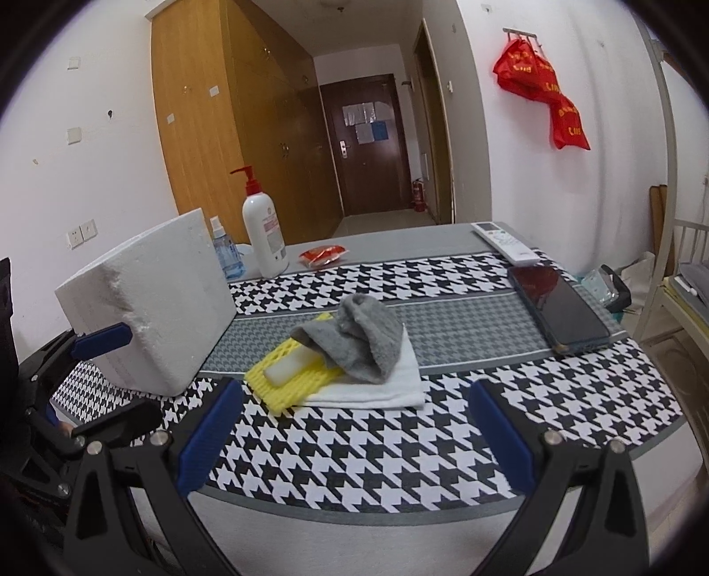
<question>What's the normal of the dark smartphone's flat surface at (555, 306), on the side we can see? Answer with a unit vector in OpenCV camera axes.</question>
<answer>(-0.18, -0.87, -0.46)</answer>
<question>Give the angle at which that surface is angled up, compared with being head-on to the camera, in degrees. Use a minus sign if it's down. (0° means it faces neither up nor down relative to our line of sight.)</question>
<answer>59</answer>
